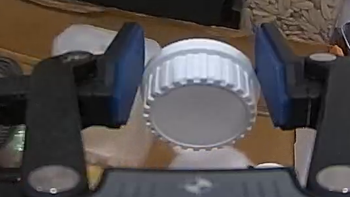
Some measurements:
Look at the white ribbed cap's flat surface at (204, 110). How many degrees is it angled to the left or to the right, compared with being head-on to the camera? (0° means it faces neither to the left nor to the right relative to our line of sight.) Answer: Left by 1°
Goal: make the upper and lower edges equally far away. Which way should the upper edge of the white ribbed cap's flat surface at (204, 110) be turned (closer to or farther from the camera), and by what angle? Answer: Turn it farther from the camera by 39°
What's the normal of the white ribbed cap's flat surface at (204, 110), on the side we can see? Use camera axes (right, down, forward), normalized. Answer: x=-0.06, y=0.60, z=-0.79
